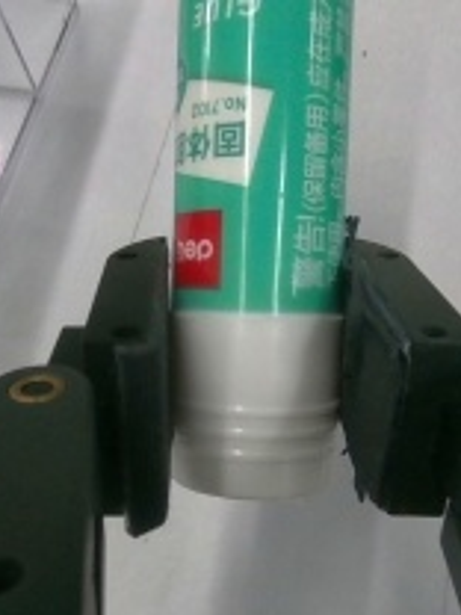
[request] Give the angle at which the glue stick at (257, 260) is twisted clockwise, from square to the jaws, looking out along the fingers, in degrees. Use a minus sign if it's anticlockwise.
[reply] 1
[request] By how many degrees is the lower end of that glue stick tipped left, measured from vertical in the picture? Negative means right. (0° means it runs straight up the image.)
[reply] 1
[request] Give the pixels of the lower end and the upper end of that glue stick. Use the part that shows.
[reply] (252, 496) and (262, 0)
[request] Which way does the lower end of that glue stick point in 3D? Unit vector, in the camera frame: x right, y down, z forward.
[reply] x=-0.01, y=1.00, z=0.04
